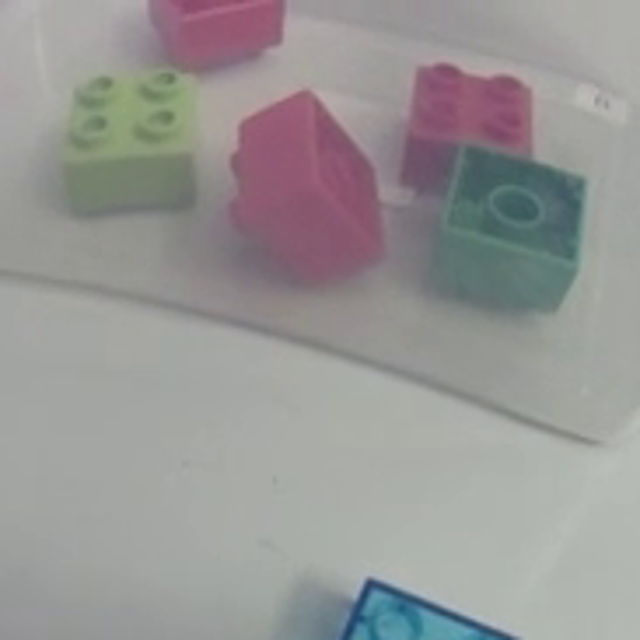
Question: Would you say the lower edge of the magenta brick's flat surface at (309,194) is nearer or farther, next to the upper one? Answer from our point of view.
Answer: farther

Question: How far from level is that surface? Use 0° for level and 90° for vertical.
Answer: 84°

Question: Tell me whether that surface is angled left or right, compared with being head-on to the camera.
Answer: left

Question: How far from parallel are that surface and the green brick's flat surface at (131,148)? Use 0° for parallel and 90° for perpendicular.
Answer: 1°

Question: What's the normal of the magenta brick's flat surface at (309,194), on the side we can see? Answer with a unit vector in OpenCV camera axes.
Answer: [-0.29, 0.83, -0.47]

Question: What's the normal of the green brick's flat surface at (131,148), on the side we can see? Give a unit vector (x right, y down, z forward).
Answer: [-0.28, 0.84, -0.47]

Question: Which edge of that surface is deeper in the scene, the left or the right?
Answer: the left edge

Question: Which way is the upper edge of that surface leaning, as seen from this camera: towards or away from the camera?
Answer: towards the camera

